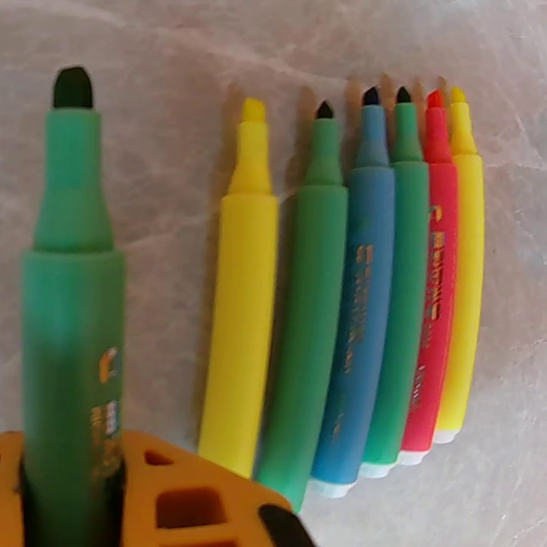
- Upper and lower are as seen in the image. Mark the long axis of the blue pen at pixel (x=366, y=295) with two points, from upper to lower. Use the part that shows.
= (x=370, y=87) and (x=326, y=496)
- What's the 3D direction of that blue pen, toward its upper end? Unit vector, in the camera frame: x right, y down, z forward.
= x=0.09, y=-1.00, z=0.04
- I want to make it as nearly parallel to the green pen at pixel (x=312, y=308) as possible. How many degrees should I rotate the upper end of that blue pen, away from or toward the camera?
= 0°
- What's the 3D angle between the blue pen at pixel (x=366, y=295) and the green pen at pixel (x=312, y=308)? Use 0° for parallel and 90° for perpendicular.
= 1°
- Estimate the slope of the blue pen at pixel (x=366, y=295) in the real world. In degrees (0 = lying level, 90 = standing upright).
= 2°
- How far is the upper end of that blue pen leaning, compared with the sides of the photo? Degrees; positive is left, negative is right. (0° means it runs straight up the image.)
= -6
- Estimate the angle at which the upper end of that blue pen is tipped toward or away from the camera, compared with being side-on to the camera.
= Away from the camera by 1°
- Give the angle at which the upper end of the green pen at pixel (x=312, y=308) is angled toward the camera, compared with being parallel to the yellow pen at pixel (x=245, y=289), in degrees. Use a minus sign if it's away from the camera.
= -3
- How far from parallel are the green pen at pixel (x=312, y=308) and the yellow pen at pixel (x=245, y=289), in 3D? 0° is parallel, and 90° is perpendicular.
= 4°
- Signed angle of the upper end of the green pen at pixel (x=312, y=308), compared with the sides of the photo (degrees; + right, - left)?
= 8
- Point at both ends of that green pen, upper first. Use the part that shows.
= (x=324, y=101) and (x=270, y=507)
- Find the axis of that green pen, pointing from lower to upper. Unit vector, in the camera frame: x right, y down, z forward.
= x=0.10, y=-0.99, z=0.04
